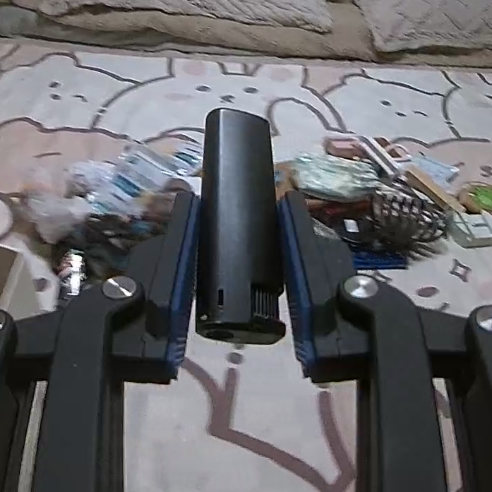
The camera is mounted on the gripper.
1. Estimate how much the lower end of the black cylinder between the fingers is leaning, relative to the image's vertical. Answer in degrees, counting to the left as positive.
1
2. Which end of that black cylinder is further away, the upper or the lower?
the upper end
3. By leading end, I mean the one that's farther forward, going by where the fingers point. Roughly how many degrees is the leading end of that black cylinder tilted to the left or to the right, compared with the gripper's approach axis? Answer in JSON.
{"direction": "right", "degrees": 1}
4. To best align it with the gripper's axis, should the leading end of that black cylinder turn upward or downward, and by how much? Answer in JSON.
{"turn": "down", "degrees": 25}
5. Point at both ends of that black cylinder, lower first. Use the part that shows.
<236, 343> and <240, 109>
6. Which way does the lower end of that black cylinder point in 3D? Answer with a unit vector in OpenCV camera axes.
[0.00, 0.87, -0.49]
